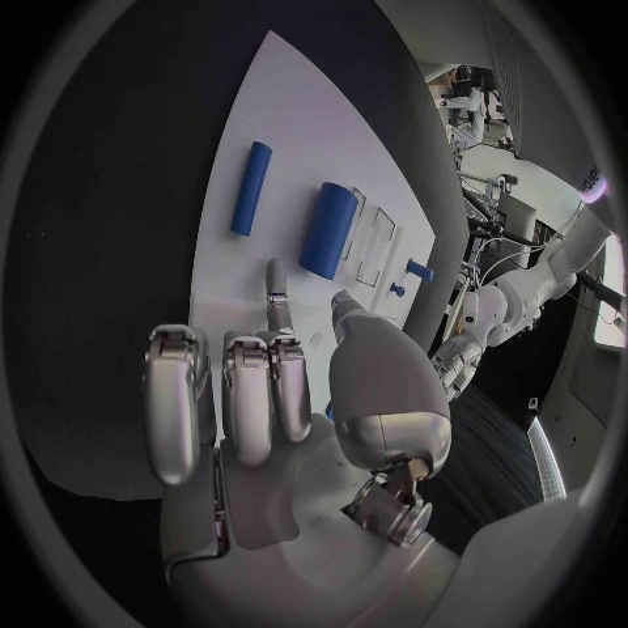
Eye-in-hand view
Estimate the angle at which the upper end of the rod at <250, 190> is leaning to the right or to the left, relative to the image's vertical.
right by 16 degrees
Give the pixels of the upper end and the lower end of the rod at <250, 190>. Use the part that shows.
<264, 144> and <238, 235>
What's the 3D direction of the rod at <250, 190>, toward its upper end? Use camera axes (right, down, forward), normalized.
[0.36, -0.89, -0.29]
